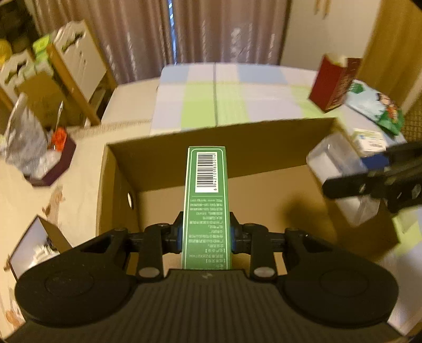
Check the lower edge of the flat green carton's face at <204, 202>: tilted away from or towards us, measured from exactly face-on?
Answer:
towards us
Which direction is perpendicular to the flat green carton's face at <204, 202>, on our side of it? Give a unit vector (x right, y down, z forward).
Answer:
(0.01, -0.59, -0.81)
